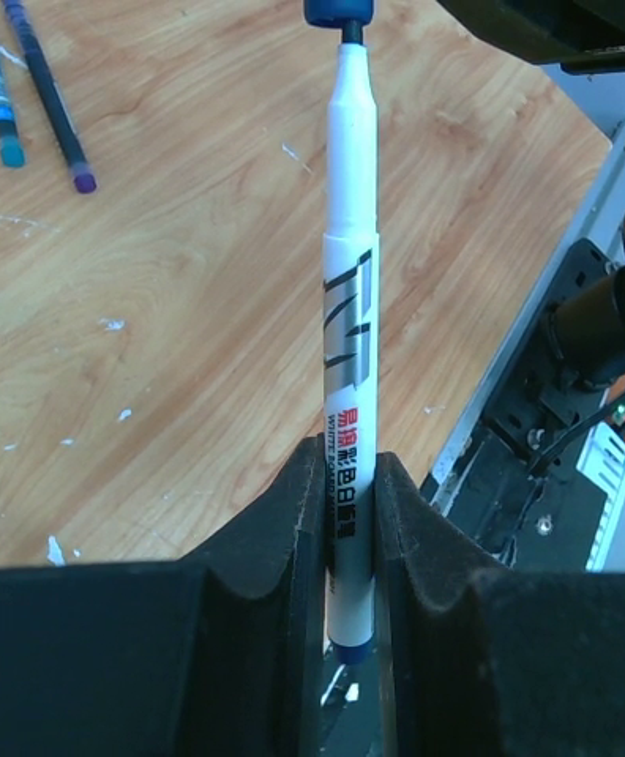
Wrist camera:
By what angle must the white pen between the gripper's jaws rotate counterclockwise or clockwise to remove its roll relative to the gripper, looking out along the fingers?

turn it CW by 1°

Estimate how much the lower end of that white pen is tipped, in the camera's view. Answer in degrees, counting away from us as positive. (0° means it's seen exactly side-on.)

22

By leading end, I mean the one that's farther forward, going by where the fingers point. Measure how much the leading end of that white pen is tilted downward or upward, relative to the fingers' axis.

up by 60°

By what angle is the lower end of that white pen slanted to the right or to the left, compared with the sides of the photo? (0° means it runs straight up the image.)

0°

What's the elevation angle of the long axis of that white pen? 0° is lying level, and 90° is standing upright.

37°

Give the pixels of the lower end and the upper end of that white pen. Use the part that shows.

(350, 663) and (350, 25)

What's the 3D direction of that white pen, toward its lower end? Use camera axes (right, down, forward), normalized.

x=0.02, y=0.94, z=0.34

